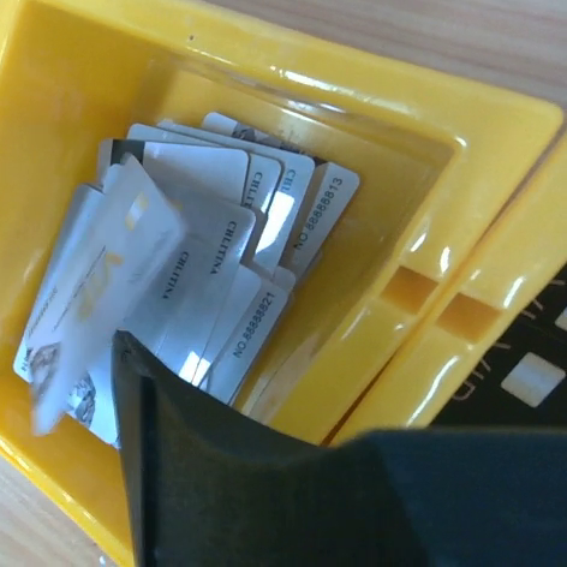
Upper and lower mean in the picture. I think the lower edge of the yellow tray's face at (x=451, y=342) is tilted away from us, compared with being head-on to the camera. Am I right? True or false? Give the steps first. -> Normal (right, down, forward): [-0.28, 0.12, -0.95]
Result: true
